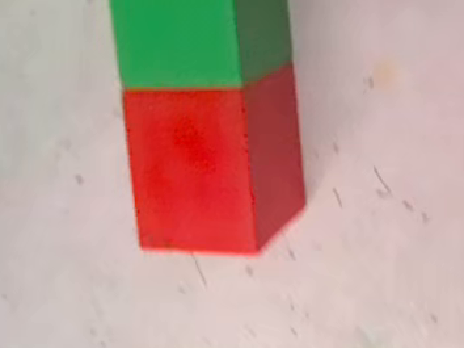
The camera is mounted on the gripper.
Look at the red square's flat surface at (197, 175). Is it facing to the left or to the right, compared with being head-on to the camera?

to the left

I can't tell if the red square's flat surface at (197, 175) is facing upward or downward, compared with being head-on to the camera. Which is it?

downward

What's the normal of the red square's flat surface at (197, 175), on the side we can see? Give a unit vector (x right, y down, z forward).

(-0.38, 0.29, -0.88)

